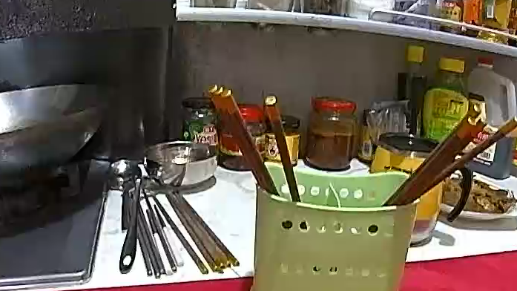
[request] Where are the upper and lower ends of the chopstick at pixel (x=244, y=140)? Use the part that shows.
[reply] (x=214, y=85) and (x=273, y=196)
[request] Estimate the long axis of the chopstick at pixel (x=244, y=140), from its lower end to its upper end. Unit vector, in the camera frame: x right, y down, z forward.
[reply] [-0.33, -0.66, -0.67]
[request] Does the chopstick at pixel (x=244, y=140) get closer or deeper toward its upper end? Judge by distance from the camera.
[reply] Closer
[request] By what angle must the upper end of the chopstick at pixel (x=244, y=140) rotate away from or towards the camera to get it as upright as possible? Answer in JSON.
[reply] {"turn": "away", "degrees": 30}
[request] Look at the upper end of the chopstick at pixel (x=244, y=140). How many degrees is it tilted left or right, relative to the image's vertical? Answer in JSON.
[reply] {"direction": "left", "degrees": 28}
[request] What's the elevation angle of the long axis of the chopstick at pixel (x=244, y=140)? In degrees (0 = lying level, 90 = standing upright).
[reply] 53 degrees
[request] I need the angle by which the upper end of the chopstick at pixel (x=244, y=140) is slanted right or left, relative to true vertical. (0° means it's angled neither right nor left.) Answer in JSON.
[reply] {"direction": "left", "degrees": 25}
